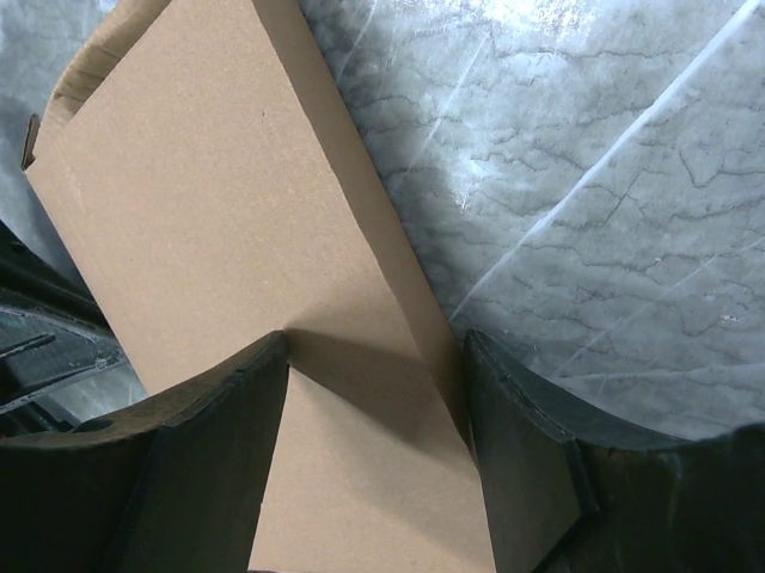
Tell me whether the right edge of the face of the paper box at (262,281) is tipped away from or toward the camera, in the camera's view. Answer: Toward.
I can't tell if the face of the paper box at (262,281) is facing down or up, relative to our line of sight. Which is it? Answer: Down.
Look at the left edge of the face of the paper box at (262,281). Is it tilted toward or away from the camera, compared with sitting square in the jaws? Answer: Away.
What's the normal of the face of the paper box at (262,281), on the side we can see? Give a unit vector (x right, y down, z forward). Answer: (-0.48, 0.34, -0.81)
